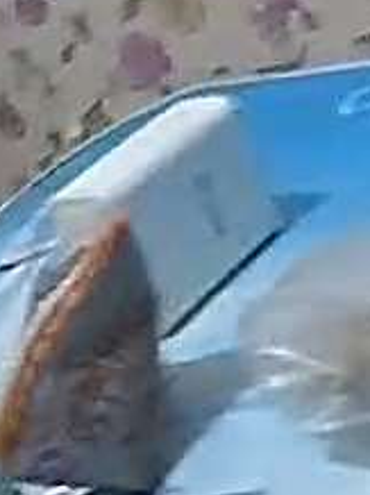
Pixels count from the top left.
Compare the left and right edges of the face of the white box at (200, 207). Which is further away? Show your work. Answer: Normal (right, down, forward): [0.62, 0.02, -0.78]
Result: Right
